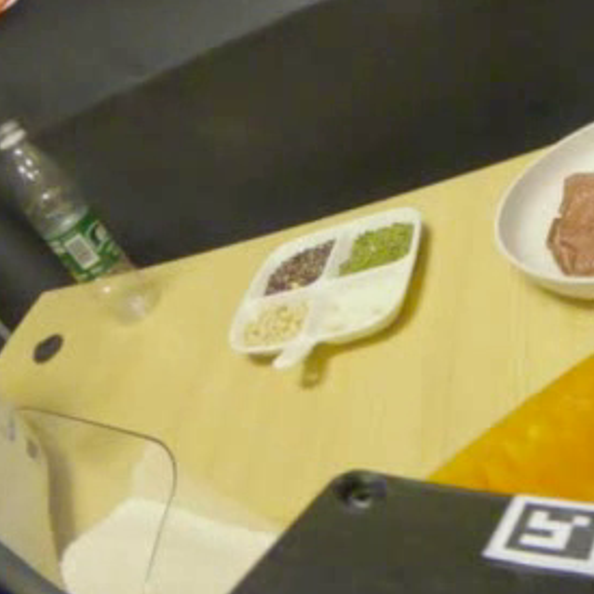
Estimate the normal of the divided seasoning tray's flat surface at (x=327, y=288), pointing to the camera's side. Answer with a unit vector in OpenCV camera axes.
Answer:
[-0.54, -0.71, -0.44]
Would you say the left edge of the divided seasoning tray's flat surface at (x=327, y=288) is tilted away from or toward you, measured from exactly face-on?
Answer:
away from me
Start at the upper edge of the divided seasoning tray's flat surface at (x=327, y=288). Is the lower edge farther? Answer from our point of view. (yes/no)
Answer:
no
